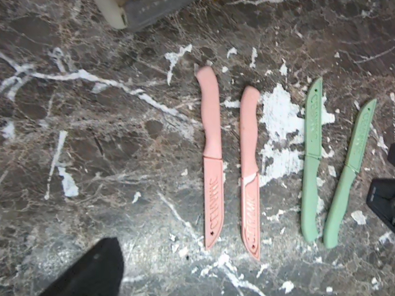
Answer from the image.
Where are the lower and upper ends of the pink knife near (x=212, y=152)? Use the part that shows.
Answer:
(x=216, y=247) and (x=209, y=66)
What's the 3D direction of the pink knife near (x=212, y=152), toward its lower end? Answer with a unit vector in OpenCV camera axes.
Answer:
[0.07, 0.97, 0.22]
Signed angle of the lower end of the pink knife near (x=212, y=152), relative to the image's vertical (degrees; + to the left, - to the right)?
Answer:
-2
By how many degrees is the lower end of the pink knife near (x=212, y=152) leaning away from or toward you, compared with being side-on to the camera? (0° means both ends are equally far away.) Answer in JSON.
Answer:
{"direction": "away", "degrees": 15}
